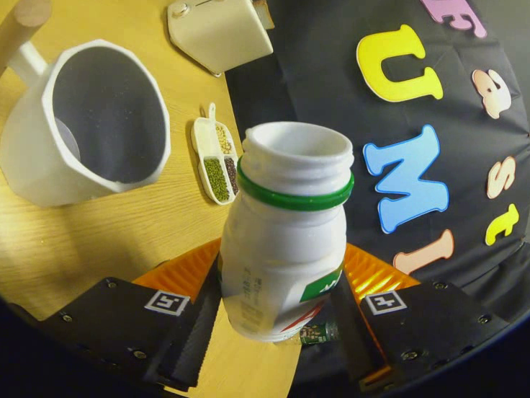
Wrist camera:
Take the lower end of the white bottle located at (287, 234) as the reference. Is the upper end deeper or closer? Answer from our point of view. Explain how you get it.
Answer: Ends: upper (307, 123); lower (262, 341)
Axis, lower to upper (right, down, forward): x=0.11, y=-0.91, z=-0.40
Result: closer
